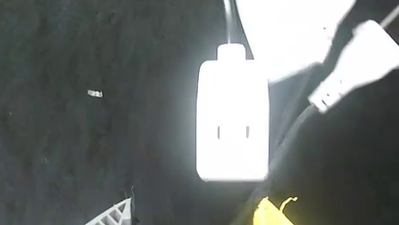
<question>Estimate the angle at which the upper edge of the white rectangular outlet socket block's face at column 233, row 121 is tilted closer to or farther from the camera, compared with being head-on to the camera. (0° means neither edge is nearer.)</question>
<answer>farther by 1 deg</answer>
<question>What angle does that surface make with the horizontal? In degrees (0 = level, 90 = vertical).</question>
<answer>1 deg</answer>
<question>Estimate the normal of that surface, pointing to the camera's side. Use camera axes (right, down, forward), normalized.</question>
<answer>x=0.04, y=-0.05, z=-1.00</answer>
